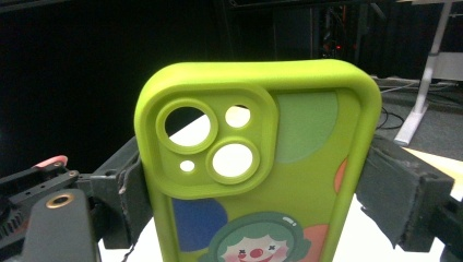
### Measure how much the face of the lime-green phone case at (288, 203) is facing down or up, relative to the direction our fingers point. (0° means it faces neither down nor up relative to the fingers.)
down by 7 degrees

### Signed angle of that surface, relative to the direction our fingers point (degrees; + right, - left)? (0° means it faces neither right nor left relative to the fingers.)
5

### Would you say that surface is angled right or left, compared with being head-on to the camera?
right

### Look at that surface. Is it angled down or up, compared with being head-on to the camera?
down

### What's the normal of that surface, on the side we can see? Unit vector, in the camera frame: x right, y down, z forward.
x=0.10, y=0.41, z=-0.90

